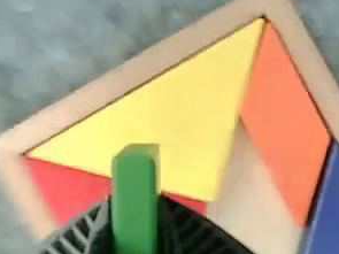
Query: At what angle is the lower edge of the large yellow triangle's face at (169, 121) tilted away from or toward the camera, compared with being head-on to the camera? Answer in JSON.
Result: {"direction": "toward", "degrees": 4}
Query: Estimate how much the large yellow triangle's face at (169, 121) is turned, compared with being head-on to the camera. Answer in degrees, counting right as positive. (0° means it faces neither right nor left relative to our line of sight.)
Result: 1
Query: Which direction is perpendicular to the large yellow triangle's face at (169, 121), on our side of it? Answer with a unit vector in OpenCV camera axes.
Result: x=0.01, y=-0.05, z=-1.00
